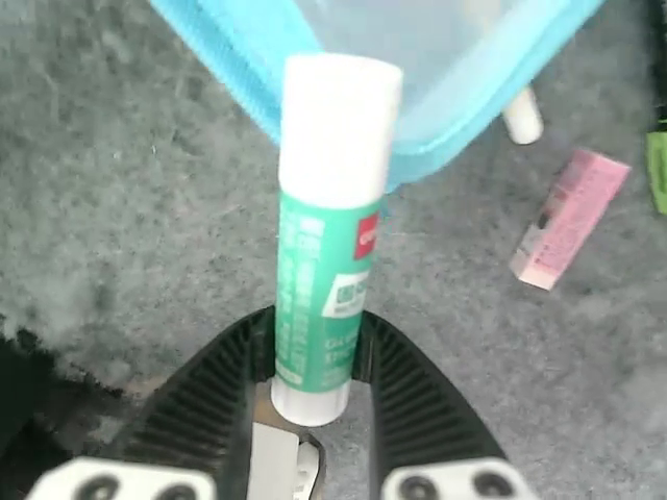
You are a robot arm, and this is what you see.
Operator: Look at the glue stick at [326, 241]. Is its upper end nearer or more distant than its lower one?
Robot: Nearer
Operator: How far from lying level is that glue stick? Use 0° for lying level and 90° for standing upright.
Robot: 8 degrees
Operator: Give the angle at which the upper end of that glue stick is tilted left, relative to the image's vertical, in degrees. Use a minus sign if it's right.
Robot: -5
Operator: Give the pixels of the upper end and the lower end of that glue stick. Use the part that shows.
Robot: [344, 54] and [308, 426]
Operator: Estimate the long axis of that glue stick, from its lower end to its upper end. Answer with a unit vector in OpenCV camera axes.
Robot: x=0.09, y=-0.86, z=-0.51
